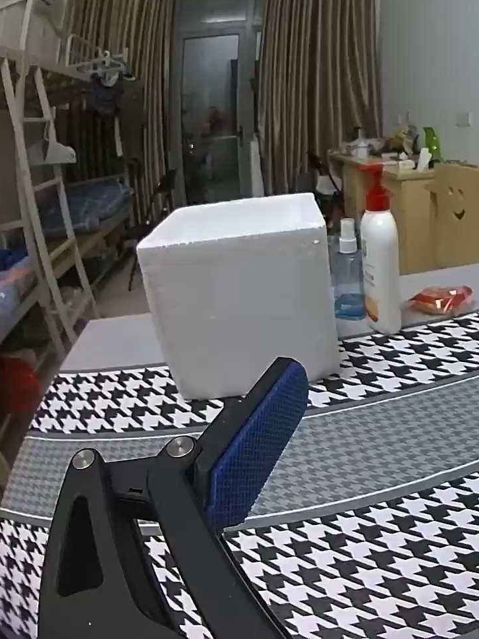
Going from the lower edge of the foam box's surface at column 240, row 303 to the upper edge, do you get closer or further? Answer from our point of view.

Closer

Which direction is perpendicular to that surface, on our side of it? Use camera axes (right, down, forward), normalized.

[-0.06, 0.47, -0.88]

